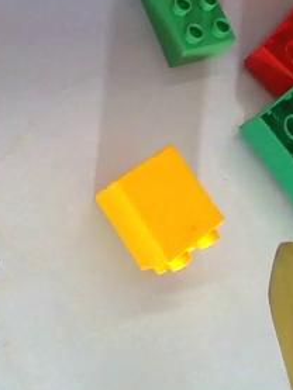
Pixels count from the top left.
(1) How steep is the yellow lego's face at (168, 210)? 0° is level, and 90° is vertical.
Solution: 1°.
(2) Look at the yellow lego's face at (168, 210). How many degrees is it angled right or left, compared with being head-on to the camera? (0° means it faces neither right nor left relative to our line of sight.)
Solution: 22° right.
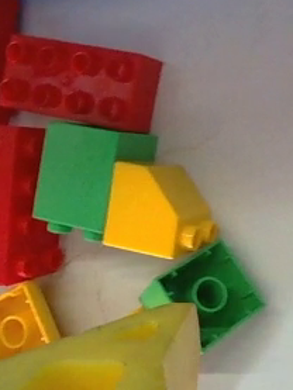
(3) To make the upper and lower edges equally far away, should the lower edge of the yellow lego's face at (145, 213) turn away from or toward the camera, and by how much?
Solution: Turn it 5° toward the camera.
